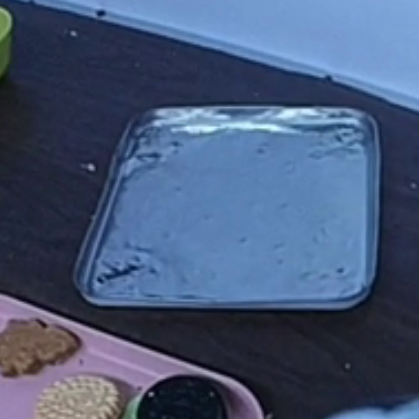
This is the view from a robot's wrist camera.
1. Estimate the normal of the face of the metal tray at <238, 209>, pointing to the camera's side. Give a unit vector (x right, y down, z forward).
[-0.12, -0.73, -0.67]
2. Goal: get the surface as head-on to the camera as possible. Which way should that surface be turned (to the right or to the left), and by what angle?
Turn it 8 deg to the right
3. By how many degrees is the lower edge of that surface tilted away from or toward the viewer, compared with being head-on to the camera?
47 deg toward the viewer
